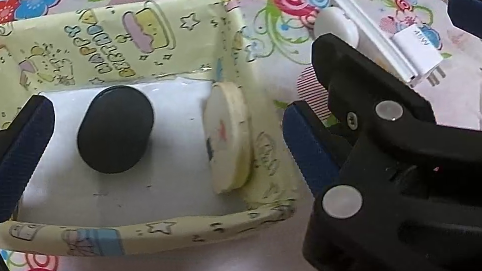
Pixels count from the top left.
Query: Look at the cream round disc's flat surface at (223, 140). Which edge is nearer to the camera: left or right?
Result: right
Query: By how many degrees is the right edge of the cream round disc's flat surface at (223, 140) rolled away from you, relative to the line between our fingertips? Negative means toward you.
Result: -83
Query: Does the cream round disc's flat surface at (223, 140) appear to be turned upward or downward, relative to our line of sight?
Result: down
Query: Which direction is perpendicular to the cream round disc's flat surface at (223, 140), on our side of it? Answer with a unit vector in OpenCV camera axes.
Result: [-0.94, 0.14, -0.33]
